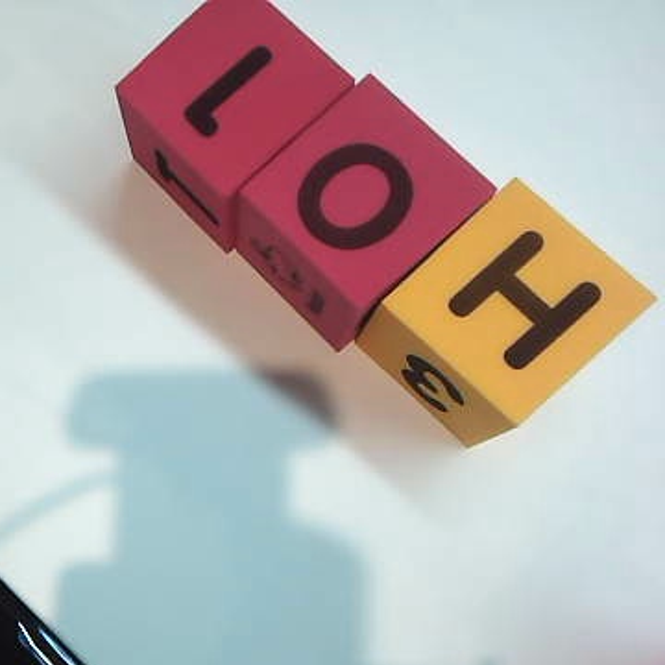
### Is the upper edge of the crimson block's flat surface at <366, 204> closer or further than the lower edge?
Further.

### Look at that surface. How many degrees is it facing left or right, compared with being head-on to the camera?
Right by 7 degrees.

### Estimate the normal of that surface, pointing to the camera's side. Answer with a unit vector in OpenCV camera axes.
(0.08, -0.23, -0.97)

